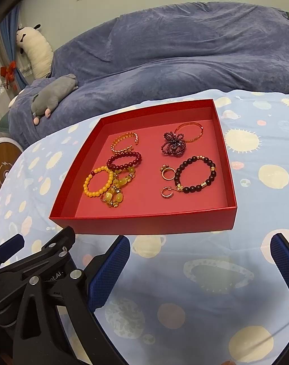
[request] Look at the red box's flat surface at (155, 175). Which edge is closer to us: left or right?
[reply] Right
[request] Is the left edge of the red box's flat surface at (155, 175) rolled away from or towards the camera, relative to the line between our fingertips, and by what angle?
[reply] Away by 4°
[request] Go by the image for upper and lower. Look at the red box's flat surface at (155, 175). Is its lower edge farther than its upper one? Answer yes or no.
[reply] No
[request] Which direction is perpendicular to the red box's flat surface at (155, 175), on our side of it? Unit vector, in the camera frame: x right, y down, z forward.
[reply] x=-0.32, y=-0.62, z=-0.72
